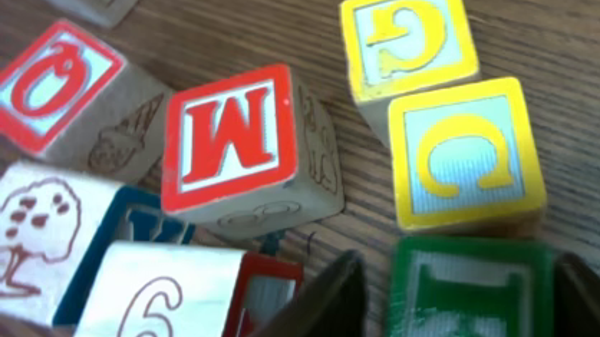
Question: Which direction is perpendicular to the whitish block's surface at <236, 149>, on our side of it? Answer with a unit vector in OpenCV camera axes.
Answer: (-0.39, -0.30, -0.87)

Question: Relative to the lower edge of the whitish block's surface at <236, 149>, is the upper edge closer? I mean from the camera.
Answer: No

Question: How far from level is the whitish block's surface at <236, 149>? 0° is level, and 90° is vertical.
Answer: 1°

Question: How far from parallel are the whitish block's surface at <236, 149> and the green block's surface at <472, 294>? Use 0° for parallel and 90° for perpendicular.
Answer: 3°

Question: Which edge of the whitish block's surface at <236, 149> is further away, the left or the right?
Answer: The left edge

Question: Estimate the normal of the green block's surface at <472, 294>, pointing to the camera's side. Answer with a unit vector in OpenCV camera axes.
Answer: (-0.37, -0.34, -0.87)

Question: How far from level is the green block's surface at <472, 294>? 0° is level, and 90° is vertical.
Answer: 2°

